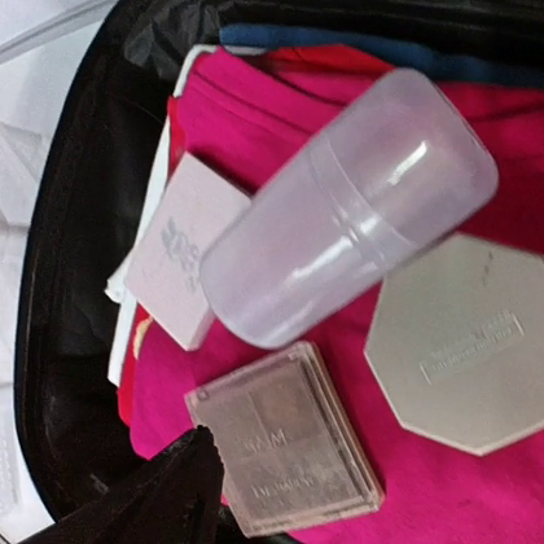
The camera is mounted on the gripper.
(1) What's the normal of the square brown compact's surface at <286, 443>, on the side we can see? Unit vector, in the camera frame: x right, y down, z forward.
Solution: (-0.54, -0.05, -0.84)
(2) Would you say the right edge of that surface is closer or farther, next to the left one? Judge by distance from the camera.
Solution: closer
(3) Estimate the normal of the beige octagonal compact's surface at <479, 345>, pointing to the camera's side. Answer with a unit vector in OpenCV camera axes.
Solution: (-0.57, -0.01, -0.82)
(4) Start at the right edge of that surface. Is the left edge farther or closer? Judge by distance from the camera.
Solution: farther
